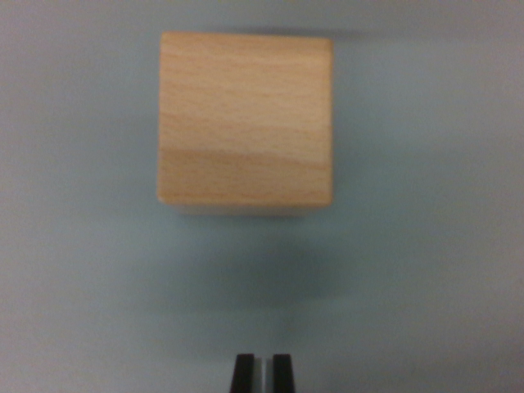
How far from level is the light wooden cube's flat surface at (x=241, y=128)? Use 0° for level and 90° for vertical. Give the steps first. Normal (right, down, forward): [0.08, -0.01, -1.00]
Up: [0.10, -0.04, -0.99]
Result: 2 deg
